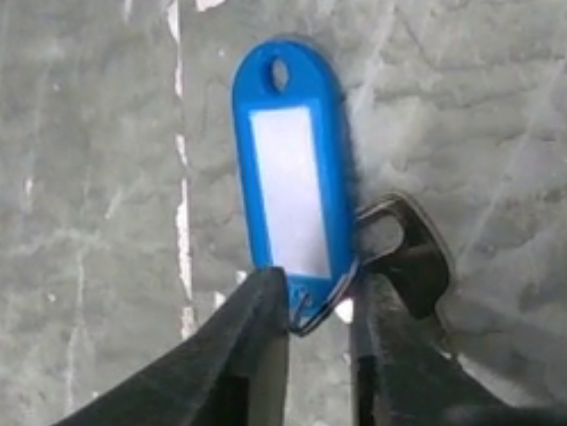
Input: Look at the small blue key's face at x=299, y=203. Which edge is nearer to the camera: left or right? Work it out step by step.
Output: Normal (right, down, forward): [-0.58, 0.25, -0.77]
Result: The right edge
